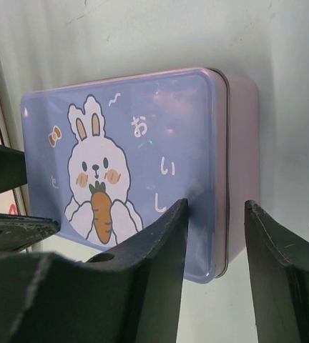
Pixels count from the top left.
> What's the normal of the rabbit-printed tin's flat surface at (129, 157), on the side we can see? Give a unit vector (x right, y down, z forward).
x=-0.71, y=0.13, z=-0.70
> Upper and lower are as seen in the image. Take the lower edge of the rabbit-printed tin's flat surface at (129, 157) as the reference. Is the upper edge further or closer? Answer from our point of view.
closer
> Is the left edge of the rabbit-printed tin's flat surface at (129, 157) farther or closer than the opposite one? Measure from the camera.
farther
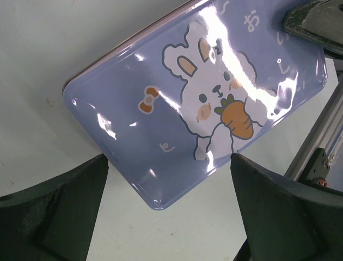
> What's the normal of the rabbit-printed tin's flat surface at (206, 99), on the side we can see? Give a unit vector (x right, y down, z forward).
x=0.31, y=0.20, z=-0.93
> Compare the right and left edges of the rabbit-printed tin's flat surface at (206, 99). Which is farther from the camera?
right
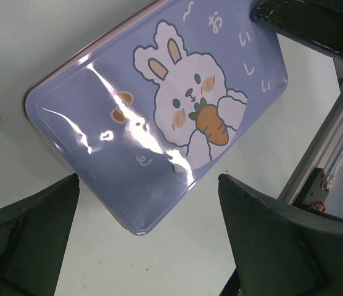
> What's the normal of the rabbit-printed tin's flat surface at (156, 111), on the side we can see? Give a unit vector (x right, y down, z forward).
x=0.55, y=0.13, z=-0.83
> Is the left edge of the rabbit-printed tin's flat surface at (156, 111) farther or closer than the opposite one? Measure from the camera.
closer
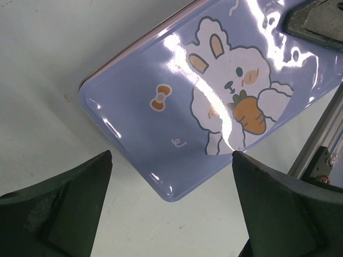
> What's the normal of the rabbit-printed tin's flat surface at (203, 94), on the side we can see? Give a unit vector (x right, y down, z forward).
x=0.25, y=0.32, z=-0.92
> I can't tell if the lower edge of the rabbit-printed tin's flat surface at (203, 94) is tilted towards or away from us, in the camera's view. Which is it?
away
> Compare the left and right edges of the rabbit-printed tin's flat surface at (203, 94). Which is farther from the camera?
right
